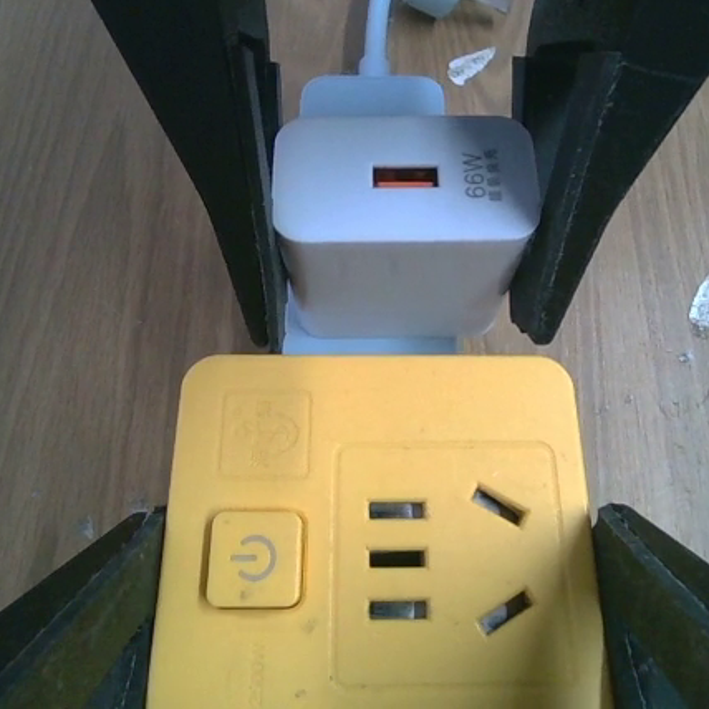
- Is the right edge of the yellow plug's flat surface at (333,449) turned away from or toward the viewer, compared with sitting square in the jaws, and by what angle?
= 3° away
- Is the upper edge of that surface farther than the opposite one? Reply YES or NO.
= YES
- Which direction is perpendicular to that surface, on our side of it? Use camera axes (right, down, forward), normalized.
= (0.00, -0.37, -0.93)
